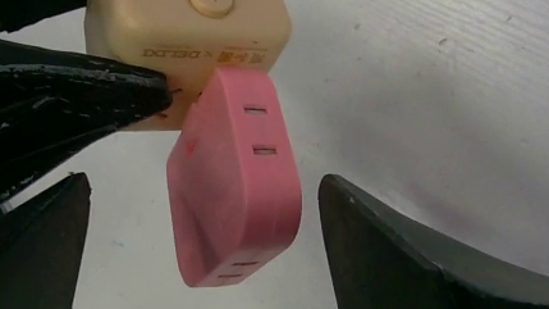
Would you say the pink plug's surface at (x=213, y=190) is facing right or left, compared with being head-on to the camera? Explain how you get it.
Normal (right, down, forward): x=-0.85, y=0.00, z=-0.52
Result: Left
